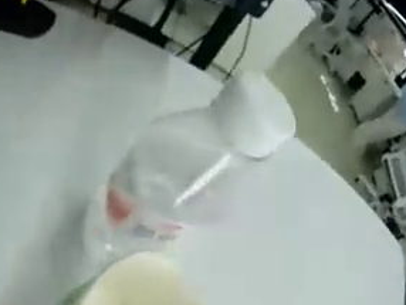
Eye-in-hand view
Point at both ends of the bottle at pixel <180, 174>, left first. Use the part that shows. <74, 255> and <279, 89>
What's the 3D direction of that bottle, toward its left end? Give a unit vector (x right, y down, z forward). (-0.66, 0.54, 0.53)
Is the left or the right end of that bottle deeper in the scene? Left.
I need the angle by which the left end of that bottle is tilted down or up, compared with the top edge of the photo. Down by 39°.
